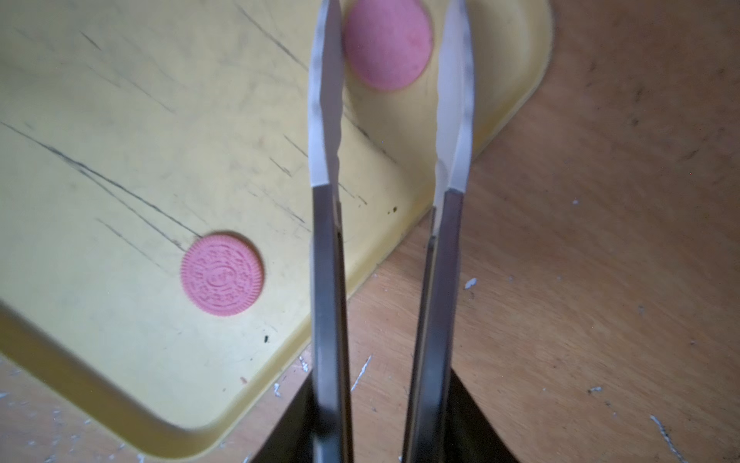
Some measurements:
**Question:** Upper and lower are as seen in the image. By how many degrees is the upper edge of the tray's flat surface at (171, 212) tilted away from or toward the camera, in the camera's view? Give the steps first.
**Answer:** Normal (right, down, forward): x=0.03, y=0.16, z=-0.99
Result: toward by 7 deg

